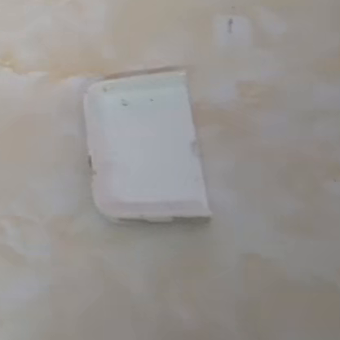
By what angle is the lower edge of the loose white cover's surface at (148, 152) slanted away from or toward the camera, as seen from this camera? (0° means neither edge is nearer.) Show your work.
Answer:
Normal (right, down, forward): (0.02, -0.38, -0.92)
Result: Toward by 24°.
